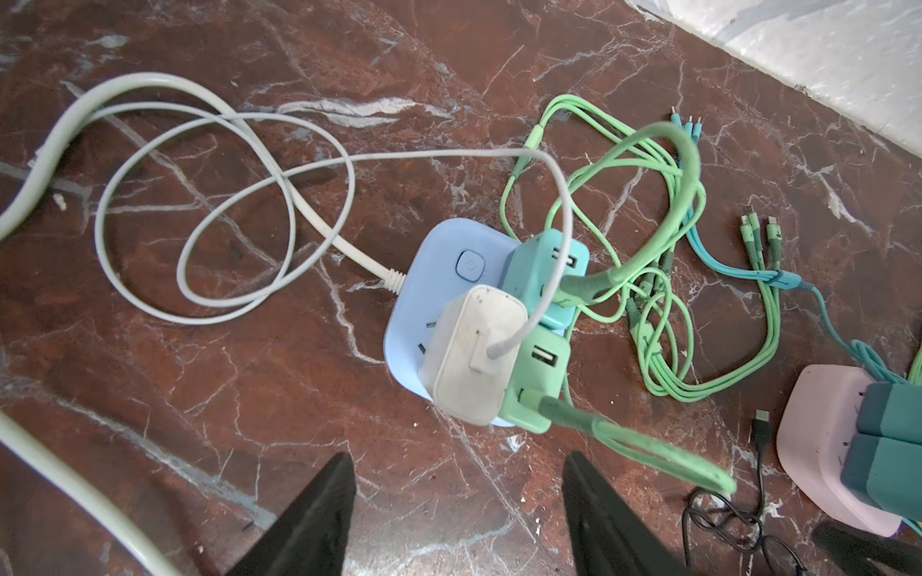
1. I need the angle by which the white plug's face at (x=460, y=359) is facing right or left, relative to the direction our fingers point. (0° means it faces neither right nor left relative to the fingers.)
right by 13 degrees
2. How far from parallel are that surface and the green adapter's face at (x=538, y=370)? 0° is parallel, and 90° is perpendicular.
6 degrees
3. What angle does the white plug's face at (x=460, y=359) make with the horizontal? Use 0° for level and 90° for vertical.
3 degrees
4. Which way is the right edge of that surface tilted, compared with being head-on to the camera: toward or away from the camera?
away
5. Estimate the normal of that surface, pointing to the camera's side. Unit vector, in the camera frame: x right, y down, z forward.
x=0.21, y=-0.13, z=-0.97
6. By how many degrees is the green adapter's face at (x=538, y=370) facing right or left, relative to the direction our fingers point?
right by 20 degrees
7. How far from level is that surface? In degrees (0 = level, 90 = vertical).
3 degrees
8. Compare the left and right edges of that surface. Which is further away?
right
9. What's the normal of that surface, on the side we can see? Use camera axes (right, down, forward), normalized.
x=0.31, y=-0.14, z=-0.94
